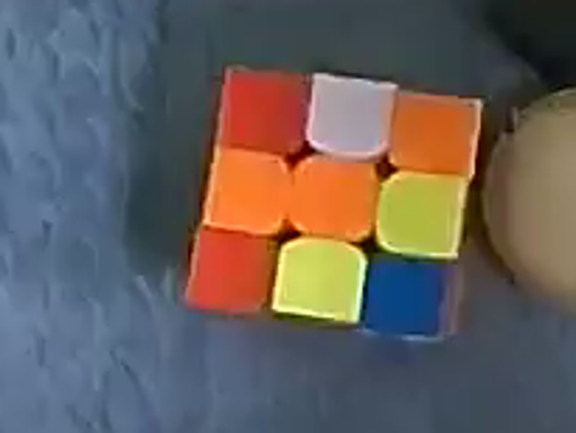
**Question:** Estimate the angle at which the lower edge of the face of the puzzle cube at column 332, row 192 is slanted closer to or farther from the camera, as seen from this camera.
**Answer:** Closer by 4 deg

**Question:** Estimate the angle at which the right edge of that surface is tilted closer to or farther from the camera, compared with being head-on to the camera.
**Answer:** Closer by 6 deg

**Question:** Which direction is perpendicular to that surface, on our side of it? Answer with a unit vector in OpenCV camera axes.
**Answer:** (-0.12, -0.05, -0.99)

